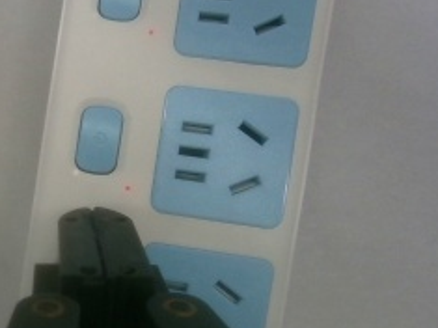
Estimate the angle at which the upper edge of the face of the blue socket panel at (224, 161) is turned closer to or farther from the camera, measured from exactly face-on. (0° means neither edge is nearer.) 7° farther.
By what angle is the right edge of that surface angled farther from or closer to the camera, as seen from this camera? 17° farther.
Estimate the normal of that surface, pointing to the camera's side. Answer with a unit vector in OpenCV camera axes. [0.28, -0.11, -0.95]
